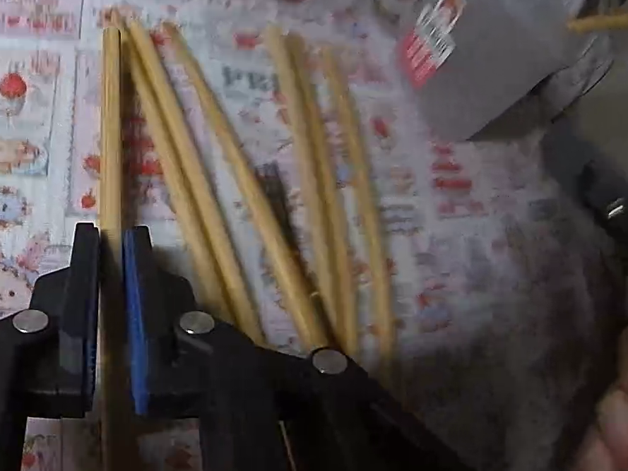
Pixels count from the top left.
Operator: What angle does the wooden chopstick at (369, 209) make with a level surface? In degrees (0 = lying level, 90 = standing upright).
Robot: 0 deg.
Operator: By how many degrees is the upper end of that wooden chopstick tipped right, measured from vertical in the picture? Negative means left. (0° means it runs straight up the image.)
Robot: -11
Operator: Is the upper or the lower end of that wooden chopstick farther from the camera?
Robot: The upper end.
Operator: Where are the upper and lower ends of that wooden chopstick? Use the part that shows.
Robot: (326, 46) and (388, 376)
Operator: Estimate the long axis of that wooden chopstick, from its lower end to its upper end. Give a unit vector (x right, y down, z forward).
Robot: [-0.14, -0.95, 0.29]
